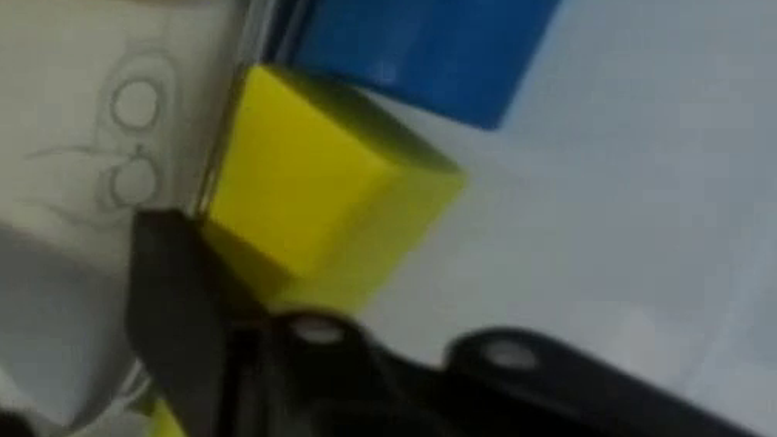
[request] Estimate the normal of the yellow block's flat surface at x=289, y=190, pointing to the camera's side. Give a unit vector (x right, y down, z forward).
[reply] [-0.41, 0.02, -0.91]
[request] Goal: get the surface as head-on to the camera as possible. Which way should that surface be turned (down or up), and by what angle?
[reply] 0°
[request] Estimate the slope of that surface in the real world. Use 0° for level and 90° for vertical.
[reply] 65°
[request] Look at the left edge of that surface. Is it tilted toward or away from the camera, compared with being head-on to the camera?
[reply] away from the camera
